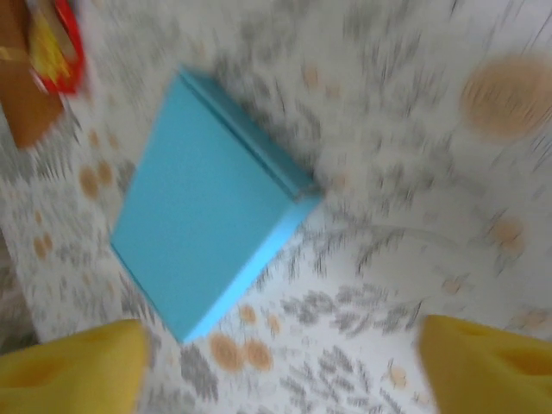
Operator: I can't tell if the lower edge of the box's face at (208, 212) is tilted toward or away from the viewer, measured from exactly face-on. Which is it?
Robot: away
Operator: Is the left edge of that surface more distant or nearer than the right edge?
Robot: more distant
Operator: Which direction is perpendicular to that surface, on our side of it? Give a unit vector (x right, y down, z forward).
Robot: x=-0.55, y=0.20, z=-0.81
